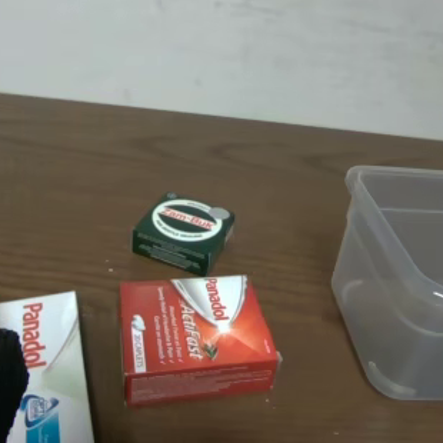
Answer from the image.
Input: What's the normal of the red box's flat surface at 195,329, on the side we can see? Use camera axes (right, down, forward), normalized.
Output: x=0.12, y=-0.79, z=-0.60
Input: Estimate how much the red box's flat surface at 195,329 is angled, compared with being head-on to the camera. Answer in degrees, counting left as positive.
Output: -6
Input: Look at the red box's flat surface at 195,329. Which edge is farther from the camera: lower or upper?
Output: the upper edge
